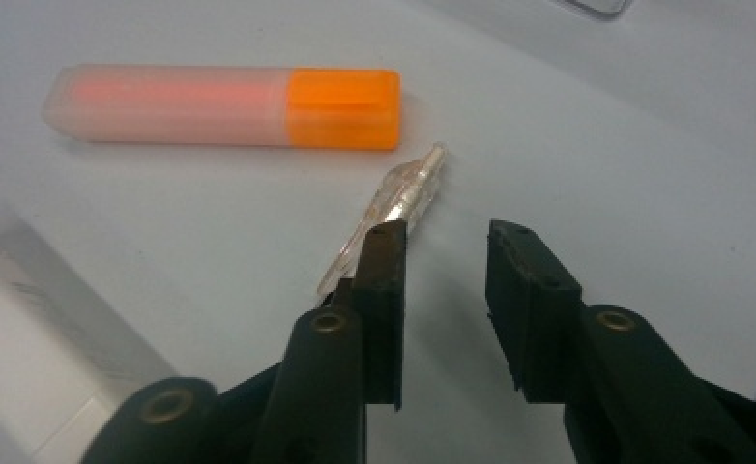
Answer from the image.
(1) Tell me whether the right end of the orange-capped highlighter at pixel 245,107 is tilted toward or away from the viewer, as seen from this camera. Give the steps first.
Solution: Ends: right 401,110; left 42,103
Axis, left to right (right, down, forward): x=0.99, y=0.03, z=-0.11
Result: toward
